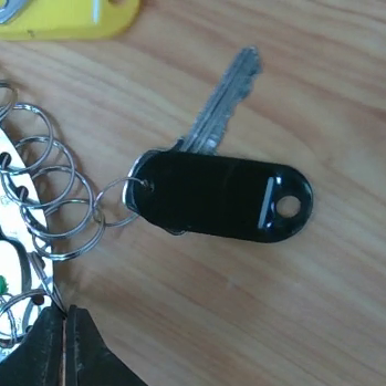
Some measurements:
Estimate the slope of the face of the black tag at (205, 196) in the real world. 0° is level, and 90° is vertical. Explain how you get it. Normal (right, down, forward): (-0.08, 0.12, -0.99)
Up: (-0.05, 0.13, -0.99)
Result: 2°.
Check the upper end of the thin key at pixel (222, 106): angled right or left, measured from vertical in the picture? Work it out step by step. Ends: upper (256, 48); lower (191, 159)
Result: Right.
